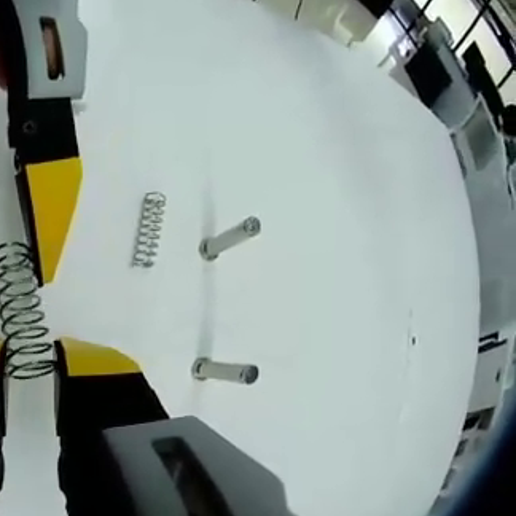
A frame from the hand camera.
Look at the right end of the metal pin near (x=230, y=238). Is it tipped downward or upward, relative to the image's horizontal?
up

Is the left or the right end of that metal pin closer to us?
right

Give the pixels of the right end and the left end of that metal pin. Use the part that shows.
(x=259, y=222) and (x=200, y=253)

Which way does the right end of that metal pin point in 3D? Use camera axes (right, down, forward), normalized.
x=0.61, y=-0.20, z=-0.77

